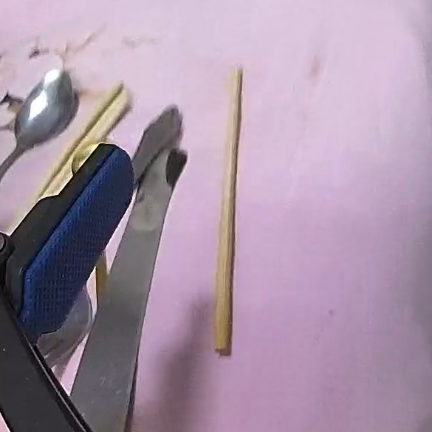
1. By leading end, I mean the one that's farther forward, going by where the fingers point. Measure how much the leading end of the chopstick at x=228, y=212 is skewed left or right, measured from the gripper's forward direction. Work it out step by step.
Ends: upper x=239, y=68; lower x=222, y=355
Axis, lower to upper (right, down, forward): [0.08, -0.77, 0.64]
Fingers: [0.19, -0.64, 0.74]
Result: Left by 5 degrees
